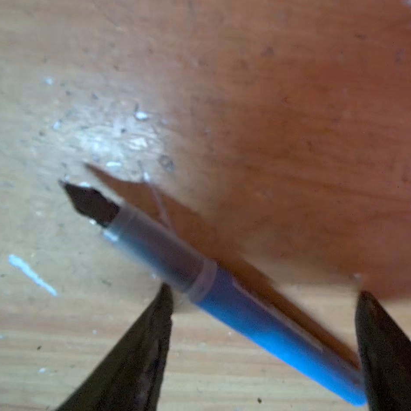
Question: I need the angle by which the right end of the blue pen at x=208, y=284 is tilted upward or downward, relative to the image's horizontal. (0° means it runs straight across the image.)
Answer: down by 36 degrees

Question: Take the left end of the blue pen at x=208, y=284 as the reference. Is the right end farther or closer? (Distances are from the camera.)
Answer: farther

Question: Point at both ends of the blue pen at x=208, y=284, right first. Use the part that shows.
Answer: x=366, y=398 and x=65, y=181

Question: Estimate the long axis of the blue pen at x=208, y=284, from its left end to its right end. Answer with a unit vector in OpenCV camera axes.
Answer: (0.76, 0.59, 0.28)

